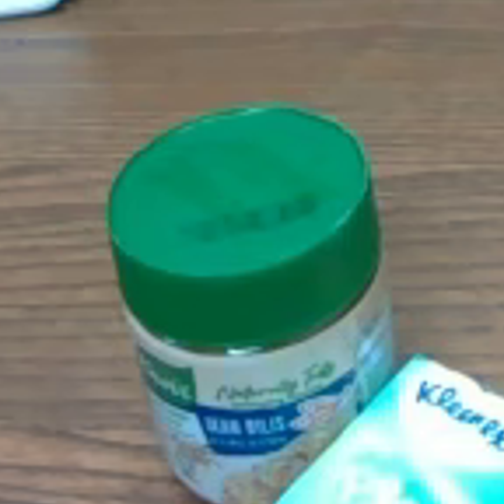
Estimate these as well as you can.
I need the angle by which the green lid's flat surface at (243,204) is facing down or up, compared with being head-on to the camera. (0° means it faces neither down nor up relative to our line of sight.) Up by 50°.
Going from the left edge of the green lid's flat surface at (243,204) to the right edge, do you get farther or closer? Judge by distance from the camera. Closer.
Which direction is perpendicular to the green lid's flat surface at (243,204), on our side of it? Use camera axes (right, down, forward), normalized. (-0.15, -0.73, -0.67)
